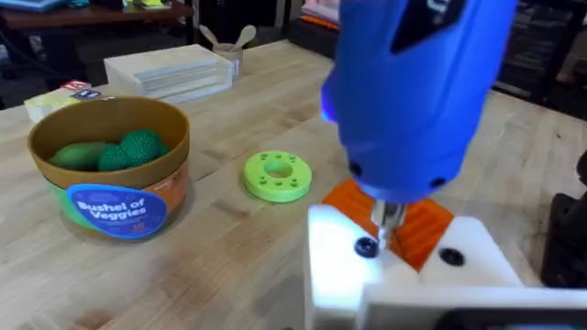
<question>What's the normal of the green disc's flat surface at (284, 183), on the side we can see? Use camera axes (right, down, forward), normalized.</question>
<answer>(0.10, -0.79, -0.61)</answer>
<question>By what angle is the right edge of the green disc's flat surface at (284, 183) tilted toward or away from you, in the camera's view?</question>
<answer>7 degrees away from me</answer>
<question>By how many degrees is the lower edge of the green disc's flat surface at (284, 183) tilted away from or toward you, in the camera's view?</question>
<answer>49 degrees toward me</answer>
